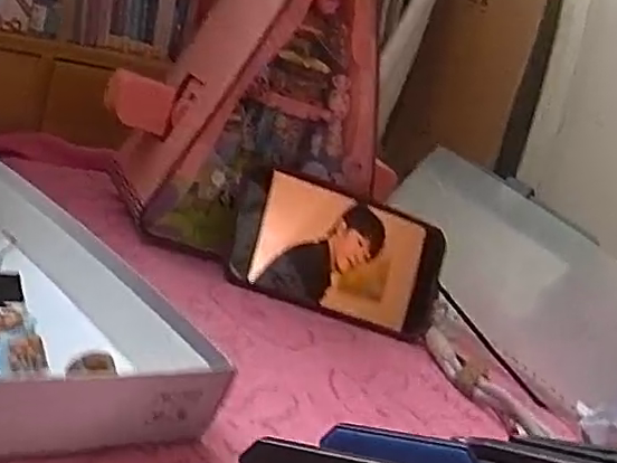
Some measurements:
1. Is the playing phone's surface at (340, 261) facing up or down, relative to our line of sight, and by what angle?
3 degrees down
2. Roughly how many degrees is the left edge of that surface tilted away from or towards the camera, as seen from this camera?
25 degrees towards
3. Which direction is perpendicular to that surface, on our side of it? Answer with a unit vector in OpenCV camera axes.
(0.39, 0.01, -0.92)
